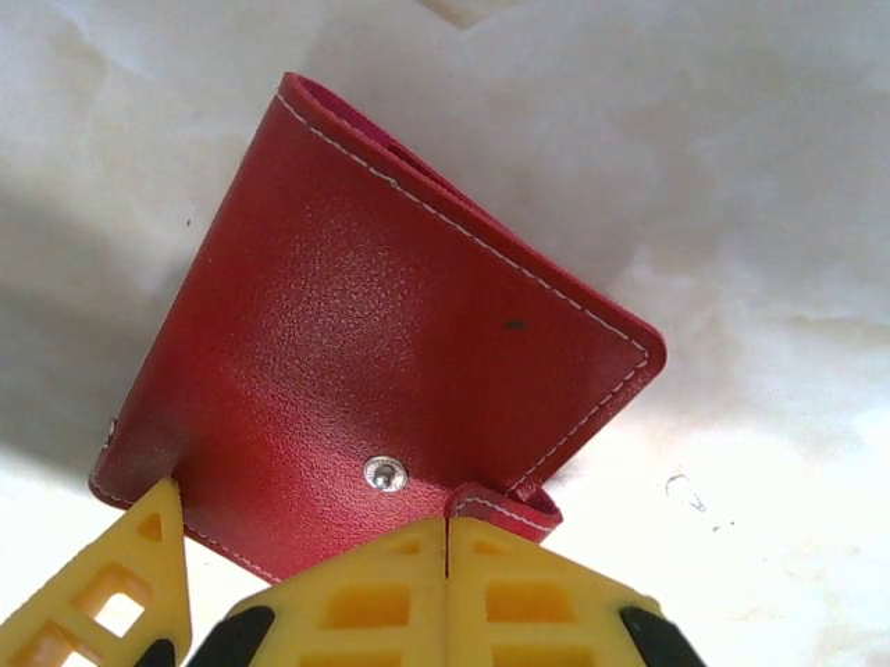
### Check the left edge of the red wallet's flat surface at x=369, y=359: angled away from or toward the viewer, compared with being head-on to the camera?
away

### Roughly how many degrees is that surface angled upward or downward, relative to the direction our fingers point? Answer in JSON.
{"direction": "none", "degrees": 0}

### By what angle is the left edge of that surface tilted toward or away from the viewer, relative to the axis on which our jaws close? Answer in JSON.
{"direction": "away", "degrees": 8}

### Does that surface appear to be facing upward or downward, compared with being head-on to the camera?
down

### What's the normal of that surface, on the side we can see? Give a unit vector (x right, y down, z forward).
[-0.14, 0.42, -0.90]

